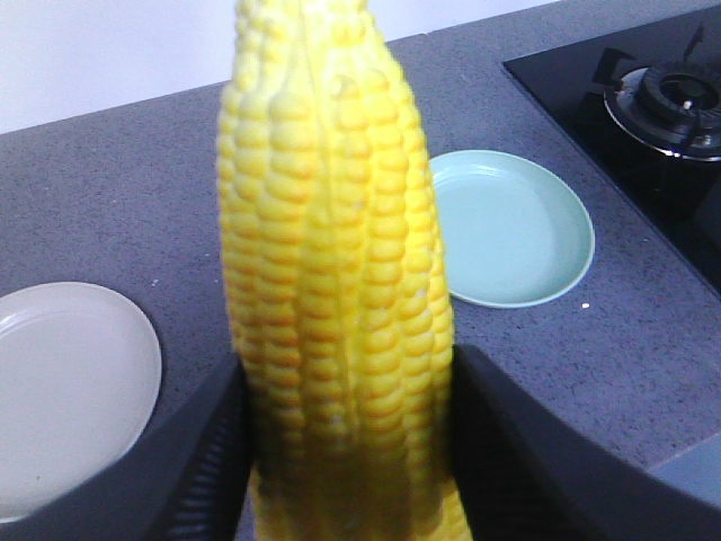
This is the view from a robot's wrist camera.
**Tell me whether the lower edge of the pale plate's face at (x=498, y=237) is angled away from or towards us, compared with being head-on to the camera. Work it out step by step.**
Normal (right, down, forward): (0.04, -0.55, -0.83)
Result: Towards

